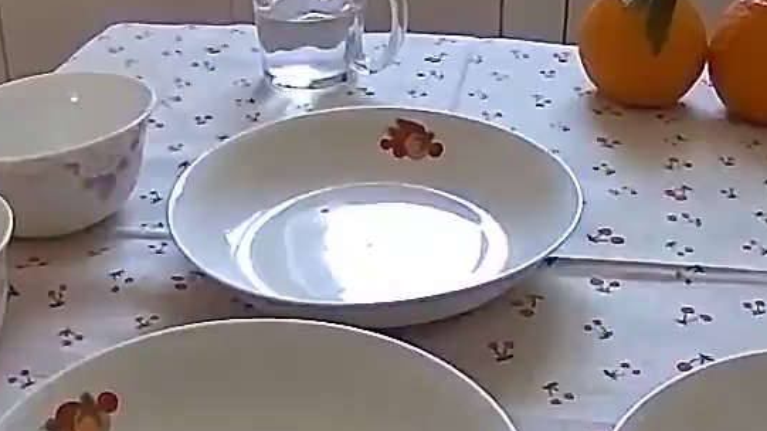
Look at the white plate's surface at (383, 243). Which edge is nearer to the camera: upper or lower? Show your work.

Normal (right, down, forward): [-0.05, -0.87, -0.49]
Result: lower

